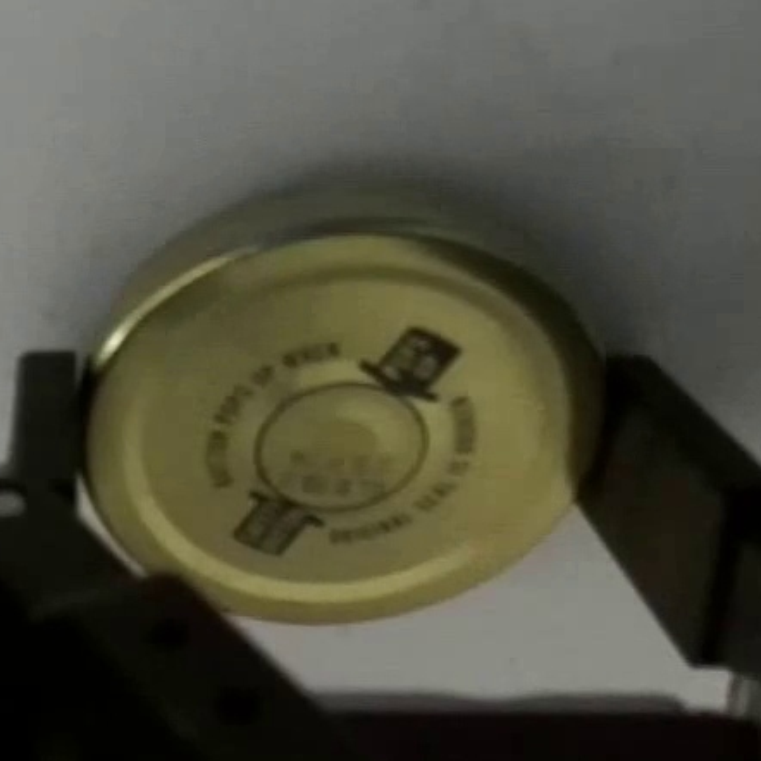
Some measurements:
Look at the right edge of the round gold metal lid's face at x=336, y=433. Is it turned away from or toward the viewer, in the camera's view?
Away.

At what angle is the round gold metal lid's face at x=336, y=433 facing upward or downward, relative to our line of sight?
35° down.

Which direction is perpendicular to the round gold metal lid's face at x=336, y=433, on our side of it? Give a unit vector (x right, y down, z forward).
(0.16, 0.53, -0.83)

